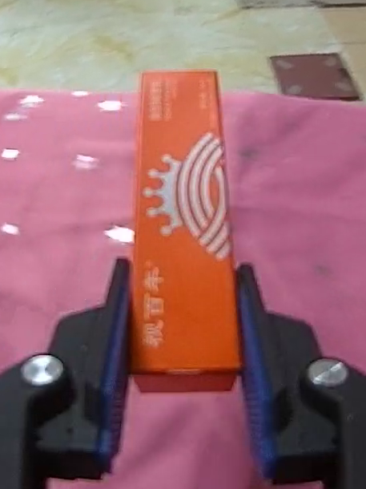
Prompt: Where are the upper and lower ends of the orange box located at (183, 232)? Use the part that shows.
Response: (179, 71) and (187, 391)

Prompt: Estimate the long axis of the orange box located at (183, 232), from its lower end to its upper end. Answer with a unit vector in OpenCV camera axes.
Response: (-0.02, -0.88, 0.47)

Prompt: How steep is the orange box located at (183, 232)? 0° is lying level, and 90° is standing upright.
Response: 8 degrees

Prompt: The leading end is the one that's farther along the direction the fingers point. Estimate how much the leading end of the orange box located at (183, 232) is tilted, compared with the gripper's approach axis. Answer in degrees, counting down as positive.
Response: -38

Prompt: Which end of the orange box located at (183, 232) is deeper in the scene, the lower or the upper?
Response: upper

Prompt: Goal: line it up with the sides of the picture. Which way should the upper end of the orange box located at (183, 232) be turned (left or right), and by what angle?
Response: turn it 1 degree right

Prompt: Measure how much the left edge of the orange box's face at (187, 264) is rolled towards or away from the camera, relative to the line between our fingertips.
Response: 1 degree away

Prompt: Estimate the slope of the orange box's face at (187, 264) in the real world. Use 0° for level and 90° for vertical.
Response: 9 degrees

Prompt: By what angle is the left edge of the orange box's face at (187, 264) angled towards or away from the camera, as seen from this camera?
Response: 0 degrees

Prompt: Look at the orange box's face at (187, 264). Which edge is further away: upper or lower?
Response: upper

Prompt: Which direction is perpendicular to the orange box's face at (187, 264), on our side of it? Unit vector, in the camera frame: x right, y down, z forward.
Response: (0.00, -0.47, -0.88)

